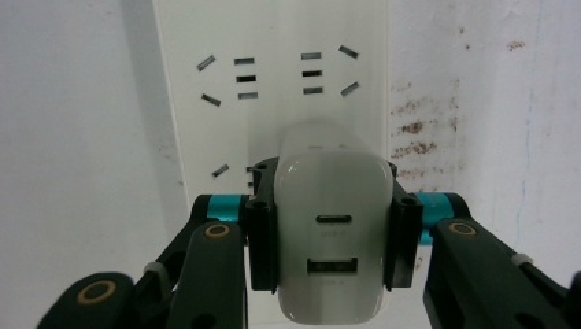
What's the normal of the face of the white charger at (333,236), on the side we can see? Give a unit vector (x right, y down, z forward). [0.01, 0.25, -0.97]
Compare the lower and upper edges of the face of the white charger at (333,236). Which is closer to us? Upper.
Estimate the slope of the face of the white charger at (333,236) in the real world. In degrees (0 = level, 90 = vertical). 2 degrees.
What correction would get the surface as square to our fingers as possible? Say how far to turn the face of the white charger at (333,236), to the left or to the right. 0 degrees.
